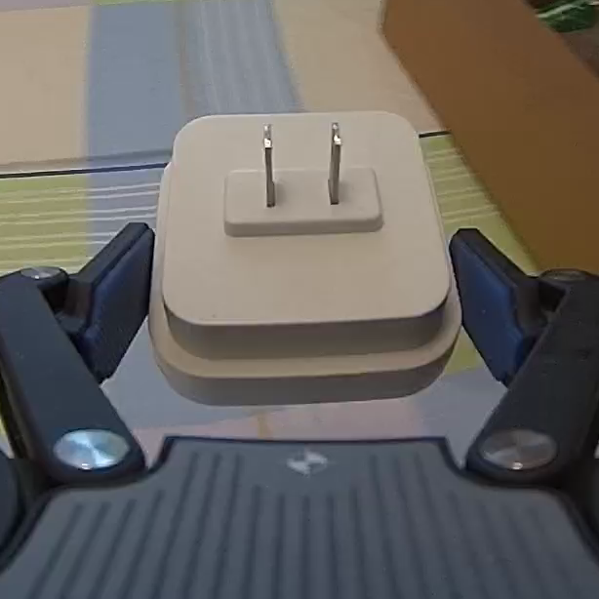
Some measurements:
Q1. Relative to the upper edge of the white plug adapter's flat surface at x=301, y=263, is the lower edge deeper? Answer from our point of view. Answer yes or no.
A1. no

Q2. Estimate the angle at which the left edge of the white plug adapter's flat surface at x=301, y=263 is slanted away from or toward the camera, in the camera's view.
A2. toward by 2°

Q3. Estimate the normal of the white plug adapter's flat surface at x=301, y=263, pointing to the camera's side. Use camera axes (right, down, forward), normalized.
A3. x=0.03, y=-0.56, z=-0.83

